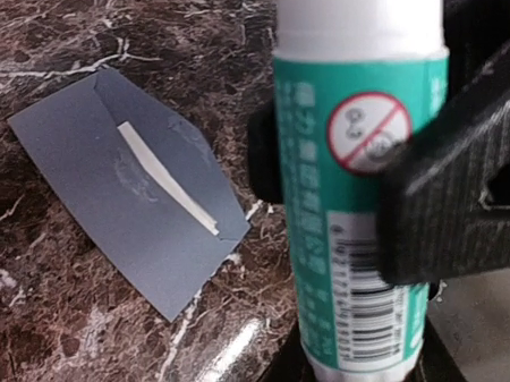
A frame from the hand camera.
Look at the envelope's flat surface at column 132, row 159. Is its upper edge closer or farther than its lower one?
Farther.

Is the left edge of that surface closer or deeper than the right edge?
Closer.

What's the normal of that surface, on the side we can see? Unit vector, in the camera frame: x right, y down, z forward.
x=0.49, y=-0.40, z=-0.77

